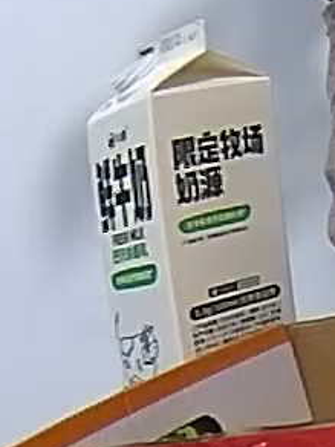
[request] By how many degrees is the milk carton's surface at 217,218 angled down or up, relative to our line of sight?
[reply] 6 degrees up.
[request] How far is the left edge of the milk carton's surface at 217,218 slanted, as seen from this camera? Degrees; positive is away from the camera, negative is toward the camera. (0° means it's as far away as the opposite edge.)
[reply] -30
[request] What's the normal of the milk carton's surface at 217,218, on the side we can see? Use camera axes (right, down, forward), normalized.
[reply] x=0.47, y=-0.09, z=-0.88
